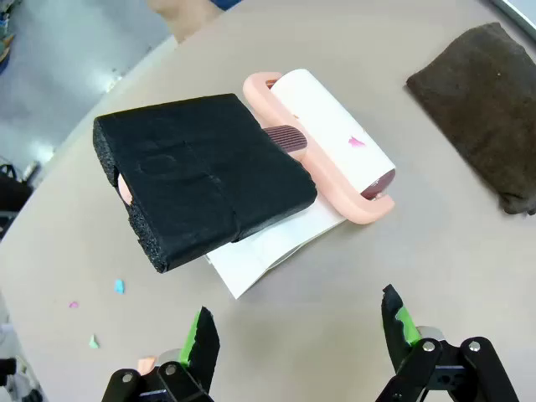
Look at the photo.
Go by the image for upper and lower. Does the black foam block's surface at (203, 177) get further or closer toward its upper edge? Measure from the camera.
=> further
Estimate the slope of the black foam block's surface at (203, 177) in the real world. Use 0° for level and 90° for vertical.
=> 41 deg
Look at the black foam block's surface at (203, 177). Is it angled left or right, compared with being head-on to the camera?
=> right
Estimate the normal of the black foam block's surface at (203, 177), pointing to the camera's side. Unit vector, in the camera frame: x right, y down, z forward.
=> (0.39, -0.54, -0.74)
